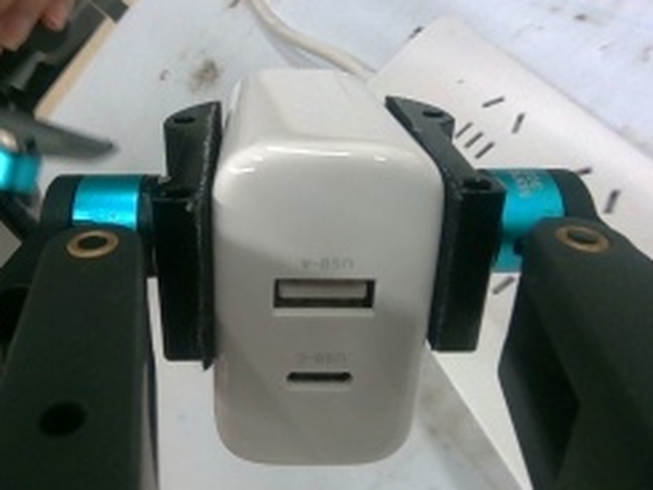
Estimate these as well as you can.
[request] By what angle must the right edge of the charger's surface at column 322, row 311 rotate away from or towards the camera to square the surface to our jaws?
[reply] turn it away from the camera by 1 degree
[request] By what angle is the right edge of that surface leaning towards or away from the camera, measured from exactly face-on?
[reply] away by 5 degrees
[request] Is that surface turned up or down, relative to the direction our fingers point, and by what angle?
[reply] down by 1 degree
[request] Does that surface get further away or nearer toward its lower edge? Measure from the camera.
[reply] further away
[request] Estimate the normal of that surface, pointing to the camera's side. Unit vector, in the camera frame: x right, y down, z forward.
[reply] x=0.09, y=0.43, z=-0.90
